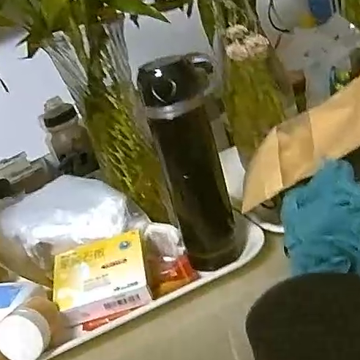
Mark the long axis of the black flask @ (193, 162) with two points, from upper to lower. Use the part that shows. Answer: (166, 56) and (218, 269)
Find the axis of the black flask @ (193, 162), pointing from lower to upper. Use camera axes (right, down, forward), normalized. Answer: x=-0.23, y=-0.89, z=-0.39
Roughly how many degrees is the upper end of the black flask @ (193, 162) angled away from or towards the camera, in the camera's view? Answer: 22° towards the camera.
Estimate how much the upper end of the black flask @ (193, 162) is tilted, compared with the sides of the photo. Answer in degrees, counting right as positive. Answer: -14
